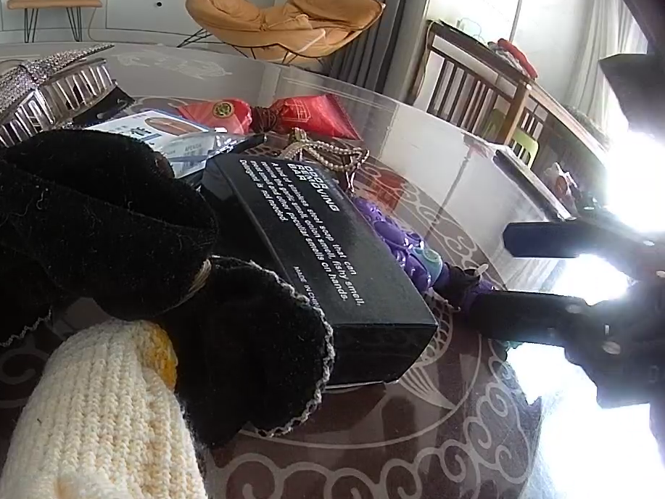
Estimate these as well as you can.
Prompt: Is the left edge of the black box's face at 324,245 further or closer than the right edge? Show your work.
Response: Normal (right, down, forward): (0.39, -0.77, -0.51)
Result: closer

